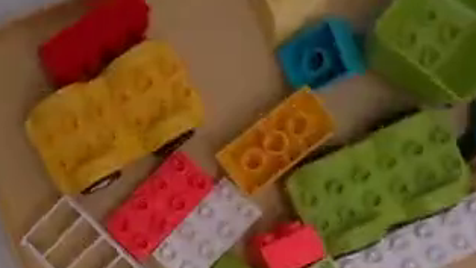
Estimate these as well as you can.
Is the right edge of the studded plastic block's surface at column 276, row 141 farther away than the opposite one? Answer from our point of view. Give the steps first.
Normal (right, down, forward): x=0.24, y=-0.19, z=-0.95
Result: Yes
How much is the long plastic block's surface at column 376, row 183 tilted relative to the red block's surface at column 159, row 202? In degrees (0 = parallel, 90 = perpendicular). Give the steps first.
Normal (right, down, forward): x=0.28, y=-0.11, z=-0.95
Other normal: x=0.23, y=-0.23, z=-0.94
Result: 7 deg
